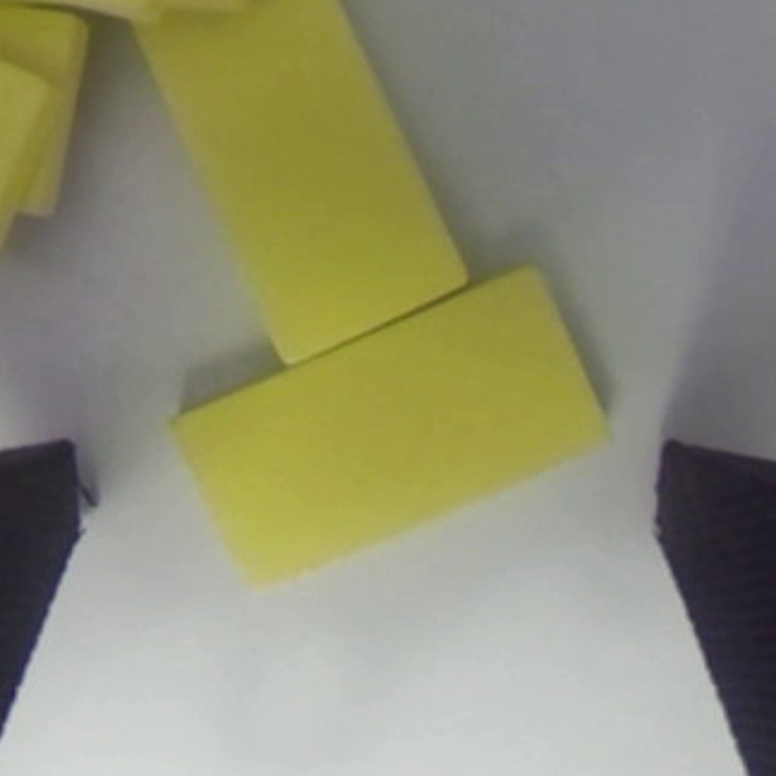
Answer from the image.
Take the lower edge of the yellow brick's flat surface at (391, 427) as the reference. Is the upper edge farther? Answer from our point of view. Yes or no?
No.

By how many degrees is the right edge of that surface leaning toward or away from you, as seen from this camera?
0°.

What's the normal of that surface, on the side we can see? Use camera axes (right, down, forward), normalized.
(0.00, 0.12, -0.99)

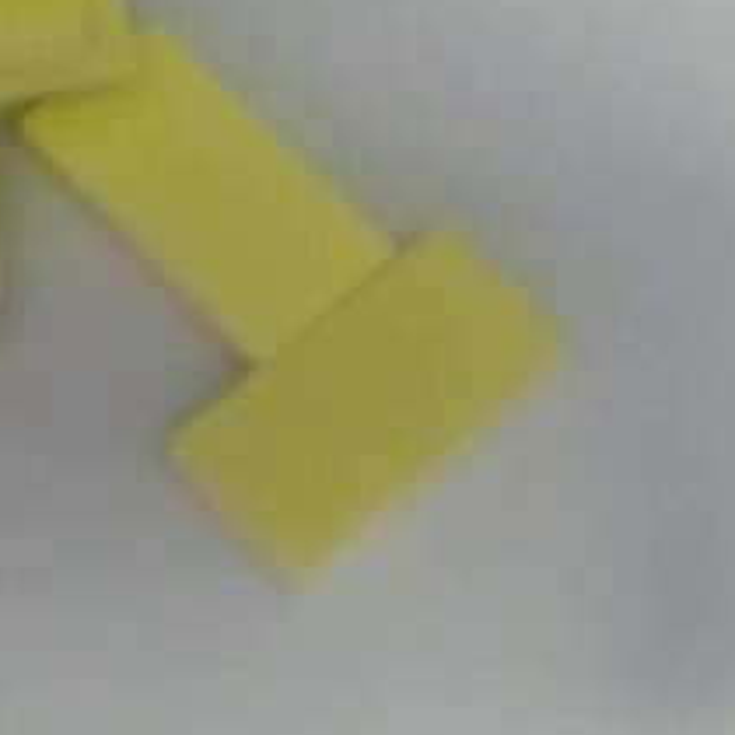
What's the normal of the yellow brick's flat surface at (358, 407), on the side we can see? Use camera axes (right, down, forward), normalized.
(0.11, -0.37, -0.92)

